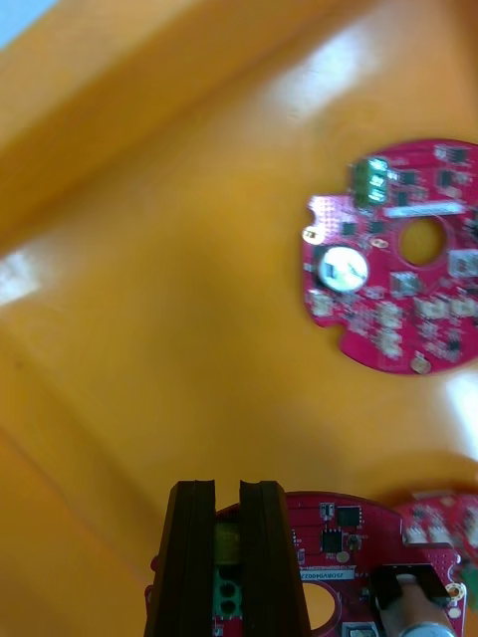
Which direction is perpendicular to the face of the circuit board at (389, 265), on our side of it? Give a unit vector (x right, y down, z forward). [-0.02, 0.21, -0.98]
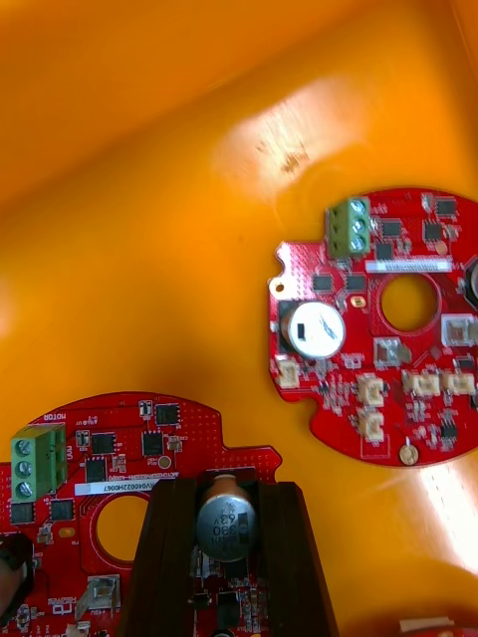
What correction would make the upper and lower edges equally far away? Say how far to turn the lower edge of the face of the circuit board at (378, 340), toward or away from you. Turn it 6 deg toward me.
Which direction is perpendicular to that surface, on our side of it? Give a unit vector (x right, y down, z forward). [0.05, 0.05, -1.00]
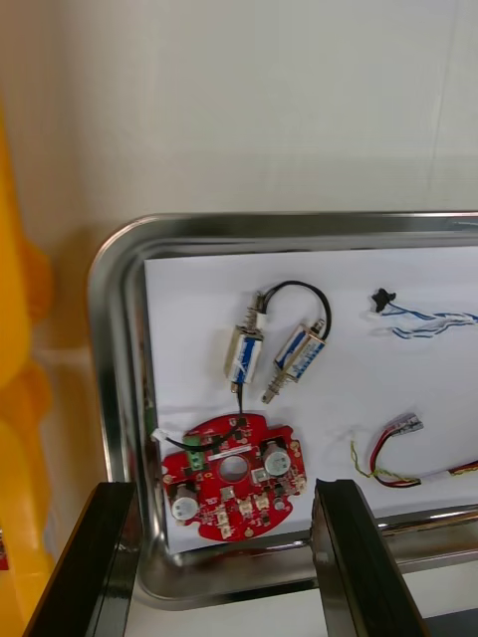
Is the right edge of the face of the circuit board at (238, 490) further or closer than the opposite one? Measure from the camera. Further.
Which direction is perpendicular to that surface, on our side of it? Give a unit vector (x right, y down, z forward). [0.14, 0.18, -0.97]
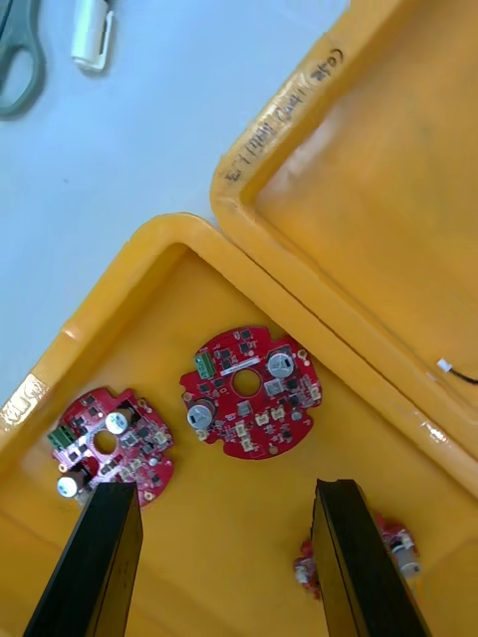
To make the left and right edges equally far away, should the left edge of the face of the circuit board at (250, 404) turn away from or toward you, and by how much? Turn it 4 deg toward me.
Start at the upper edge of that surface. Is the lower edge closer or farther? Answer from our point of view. Farther.
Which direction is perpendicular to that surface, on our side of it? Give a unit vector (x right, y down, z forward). [-0.09, 0.09, -0.99]
